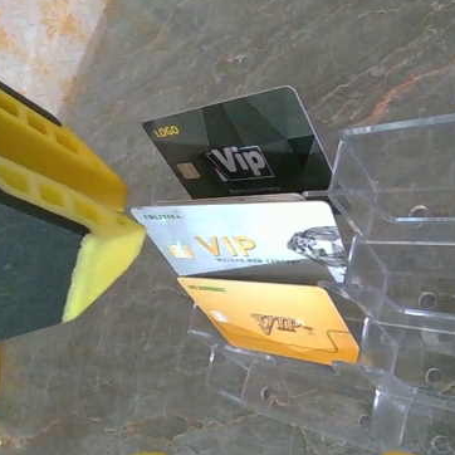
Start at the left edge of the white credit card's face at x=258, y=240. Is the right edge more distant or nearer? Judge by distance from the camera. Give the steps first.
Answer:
Normal (right, down, forward): [-0.39, 0.68, -0.61]
Result: nearer
